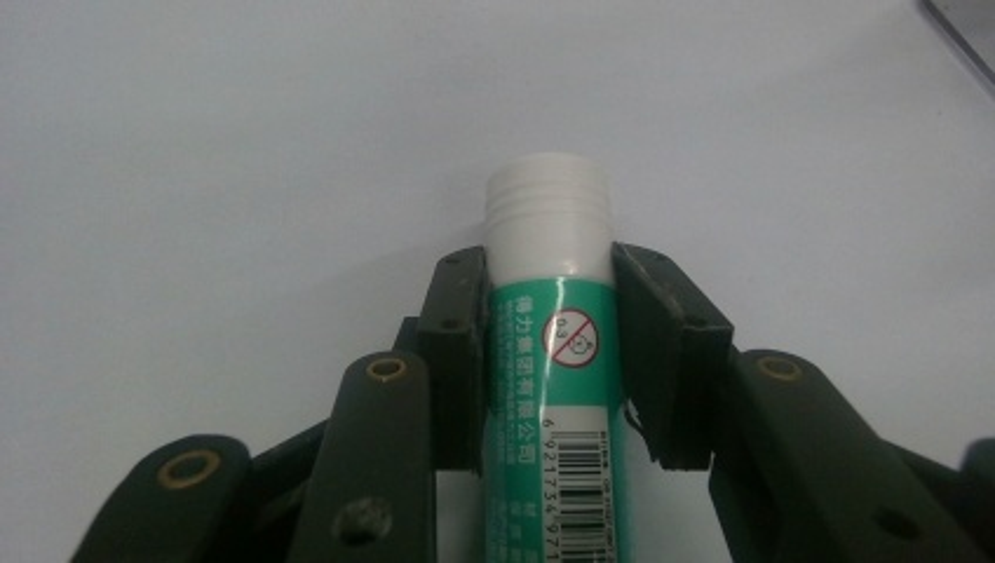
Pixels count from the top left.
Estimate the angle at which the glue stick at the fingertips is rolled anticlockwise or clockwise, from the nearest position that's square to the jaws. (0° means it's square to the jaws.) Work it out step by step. Ends: upper (543, 154); lower (560, 562)
Axis, lower to upper (right, down, forward): (-0.01, -0.96, 0.28)
Fingers: (0.00, -0.30, 0.95)
Result: Anticlockwise by 1 degree.
